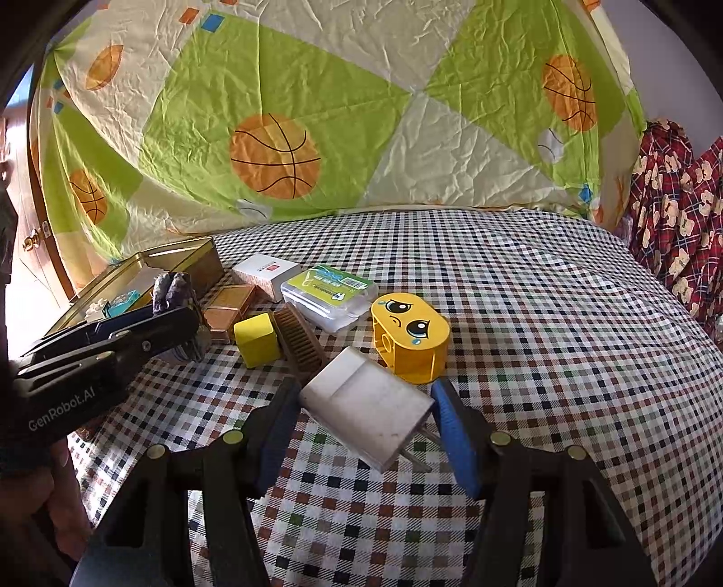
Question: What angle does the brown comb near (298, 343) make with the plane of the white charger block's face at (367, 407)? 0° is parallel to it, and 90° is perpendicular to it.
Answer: 11°.

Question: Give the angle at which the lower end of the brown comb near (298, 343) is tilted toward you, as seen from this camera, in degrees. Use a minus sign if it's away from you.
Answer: 52

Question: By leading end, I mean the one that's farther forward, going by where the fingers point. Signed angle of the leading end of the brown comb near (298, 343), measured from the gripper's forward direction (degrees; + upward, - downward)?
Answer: 18

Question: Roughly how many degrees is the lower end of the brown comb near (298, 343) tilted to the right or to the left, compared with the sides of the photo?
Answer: Right by 25°.

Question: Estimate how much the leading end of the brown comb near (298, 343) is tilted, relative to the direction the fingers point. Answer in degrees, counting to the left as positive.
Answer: 28

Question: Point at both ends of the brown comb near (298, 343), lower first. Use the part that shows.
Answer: (316, 380) and (281, 305)

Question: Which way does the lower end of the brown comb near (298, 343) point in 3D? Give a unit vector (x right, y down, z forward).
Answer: [0.44, 0.44, -0.78]

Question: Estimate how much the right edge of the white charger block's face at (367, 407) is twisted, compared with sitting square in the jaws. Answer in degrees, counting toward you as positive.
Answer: 4

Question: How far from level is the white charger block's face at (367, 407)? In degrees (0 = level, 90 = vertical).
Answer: 12°.

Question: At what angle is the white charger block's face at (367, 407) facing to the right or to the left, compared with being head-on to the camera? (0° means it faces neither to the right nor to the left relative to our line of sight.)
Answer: Left by 4°.

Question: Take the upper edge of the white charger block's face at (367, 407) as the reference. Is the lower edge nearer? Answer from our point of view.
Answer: Yes.

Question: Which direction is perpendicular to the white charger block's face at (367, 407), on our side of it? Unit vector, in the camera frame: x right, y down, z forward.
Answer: [-0.08, -0.71, -0.70]

